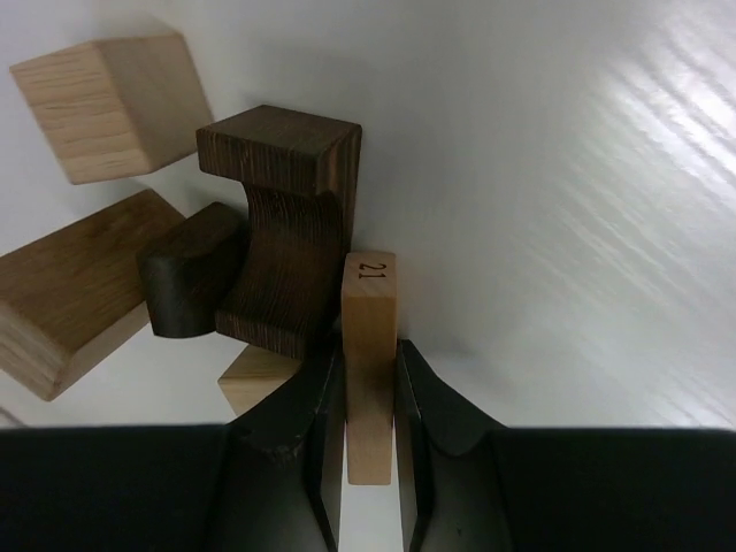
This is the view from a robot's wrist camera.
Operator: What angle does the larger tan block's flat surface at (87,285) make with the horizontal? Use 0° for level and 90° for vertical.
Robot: 85 deg
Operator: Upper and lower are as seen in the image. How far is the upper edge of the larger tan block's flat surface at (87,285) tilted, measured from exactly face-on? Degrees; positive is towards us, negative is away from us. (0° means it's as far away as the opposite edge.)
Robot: -32
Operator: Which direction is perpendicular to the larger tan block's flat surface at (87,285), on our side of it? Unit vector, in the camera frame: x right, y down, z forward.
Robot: x=0.54, y=-0.54, z=-0.64
